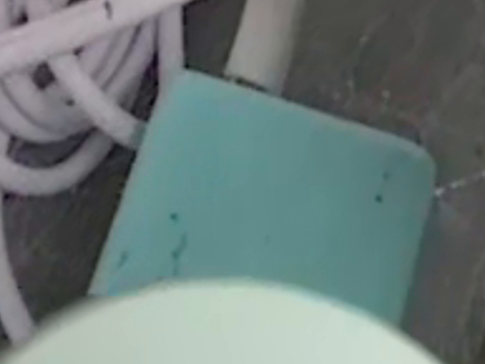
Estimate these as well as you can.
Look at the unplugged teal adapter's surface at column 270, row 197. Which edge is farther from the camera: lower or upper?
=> Upper
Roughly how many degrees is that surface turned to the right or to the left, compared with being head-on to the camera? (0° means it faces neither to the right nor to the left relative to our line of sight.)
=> Left by 4°
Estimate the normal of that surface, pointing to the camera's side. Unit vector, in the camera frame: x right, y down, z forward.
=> x=-0.09, y=-0.36, z=-0.93
